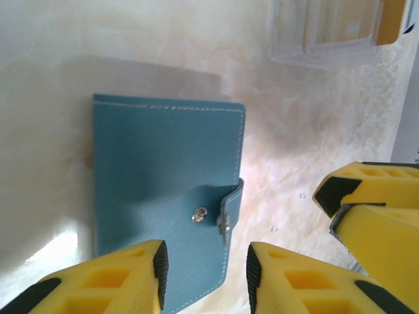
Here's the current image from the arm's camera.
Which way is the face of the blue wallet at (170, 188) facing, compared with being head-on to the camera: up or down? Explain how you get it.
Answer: Normal (right, down, forward): [0.66, 0.23, -0.72]
Result: Down
